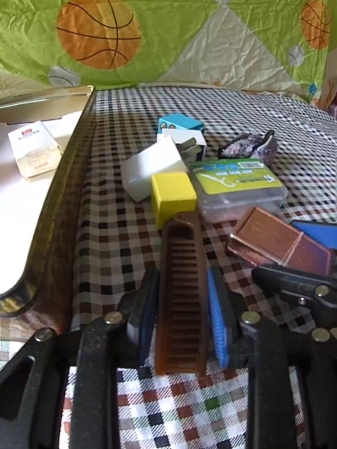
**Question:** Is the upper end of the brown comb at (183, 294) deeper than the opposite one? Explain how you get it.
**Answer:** Ends: upper (183, 211); lower (183, 376)
Axis, lower to upper (right, down, forward): [0.04, -0.78, 0.63]
Result: yes

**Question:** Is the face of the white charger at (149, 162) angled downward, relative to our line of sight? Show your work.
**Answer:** Normal (right, down, forward): [-0.46, -0.51, -0.73]
Result: no

